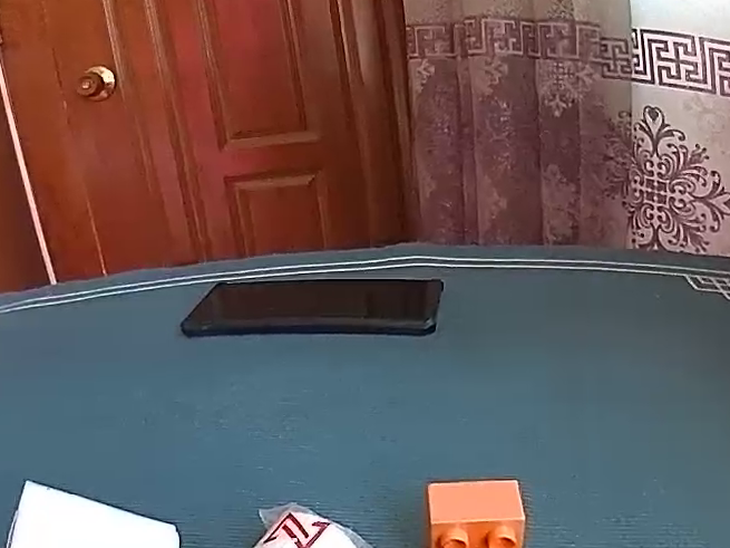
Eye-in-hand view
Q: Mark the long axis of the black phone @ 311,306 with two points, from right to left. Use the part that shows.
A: 442,306 and 180,312
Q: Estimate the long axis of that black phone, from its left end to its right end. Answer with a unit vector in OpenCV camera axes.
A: (0.98, -0.02, -0.18)
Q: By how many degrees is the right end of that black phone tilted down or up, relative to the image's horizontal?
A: 1° up
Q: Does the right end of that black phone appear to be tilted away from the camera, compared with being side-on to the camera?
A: no
